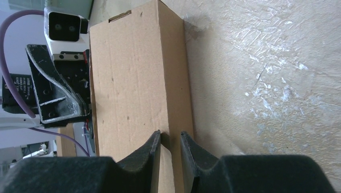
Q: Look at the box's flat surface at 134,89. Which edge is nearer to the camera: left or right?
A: Right.
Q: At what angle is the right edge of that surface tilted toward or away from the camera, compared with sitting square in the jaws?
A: 34° toward.
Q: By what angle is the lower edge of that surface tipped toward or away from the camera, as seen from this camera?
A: 0°.
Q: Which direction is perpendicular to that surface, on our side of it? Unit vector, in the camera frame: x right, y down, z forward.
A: x=-0.56, y=0.03, z=-0.83
